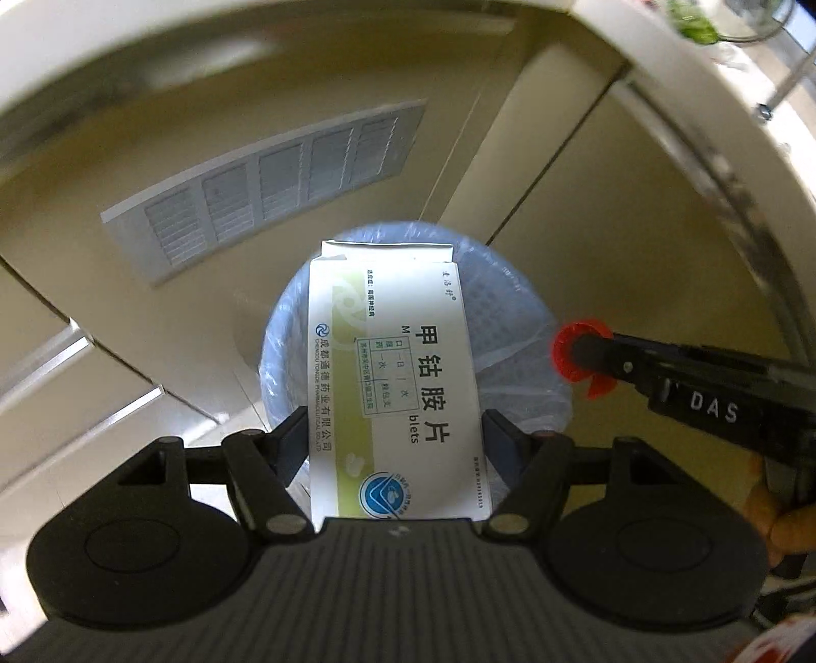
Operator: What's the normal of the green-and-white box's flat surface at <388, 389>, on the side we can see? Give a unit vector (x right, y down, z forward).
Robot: [0.14, -0.40, -0.91]
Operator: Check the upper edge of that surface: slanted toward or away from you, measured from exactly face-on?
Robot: away
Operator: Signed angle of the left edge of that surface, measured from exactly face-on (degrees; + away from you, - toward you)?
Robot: -6
